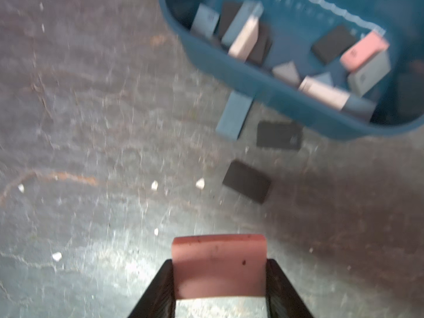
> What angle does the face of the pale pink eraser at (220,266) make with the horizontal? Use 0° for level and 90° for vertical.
11 degrees.
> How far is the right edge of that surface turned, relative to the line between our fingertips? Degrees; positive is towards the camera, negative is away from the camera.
-1
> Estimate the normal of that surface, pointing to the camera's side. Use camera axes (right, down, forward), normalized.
x=-0.03, y=0.00, z=-1.00
